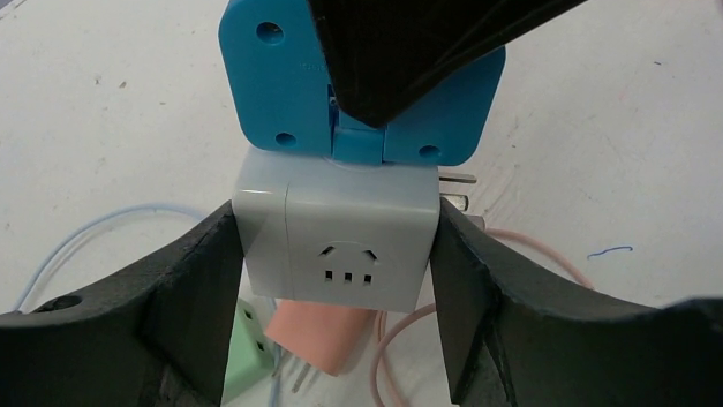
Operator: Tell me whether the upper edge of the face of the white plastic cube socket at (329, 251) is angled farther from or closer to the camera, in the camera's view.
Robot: Closer.
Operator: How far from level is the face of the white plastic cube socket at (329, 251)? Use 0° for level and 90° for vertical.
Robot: 69 degrees.
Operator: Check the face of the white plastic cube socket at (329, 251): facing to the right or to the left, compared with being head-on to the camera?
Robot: Left.
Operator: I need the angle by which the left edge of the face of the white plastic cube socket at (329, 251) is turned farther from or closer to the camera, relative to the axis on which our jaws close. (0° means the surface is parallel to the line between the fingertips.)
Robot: 5 degrees farther.
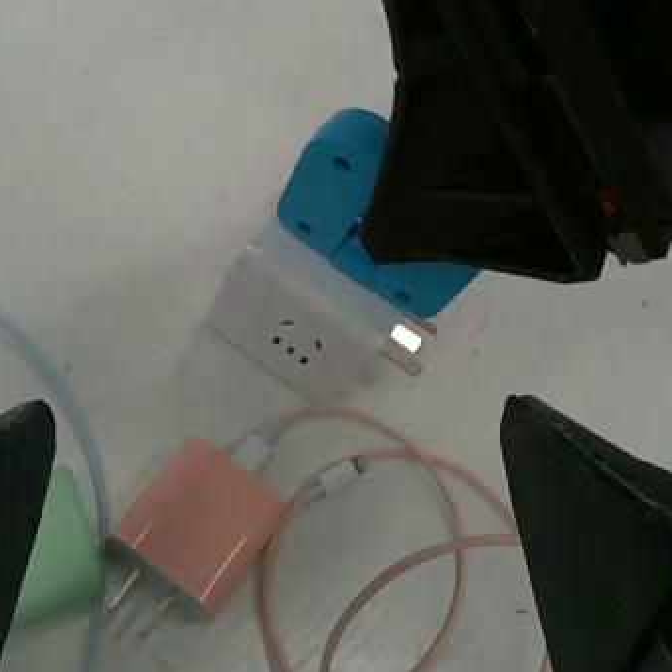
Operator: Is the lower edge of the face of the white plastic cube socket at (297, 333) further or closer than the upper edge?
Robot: Further.
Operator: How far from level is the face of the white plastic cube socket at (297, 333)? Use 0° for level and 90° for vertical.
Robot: 88 degrees.
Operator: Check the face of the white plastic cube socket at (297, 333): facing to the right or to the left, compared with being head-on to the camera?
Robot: Left.
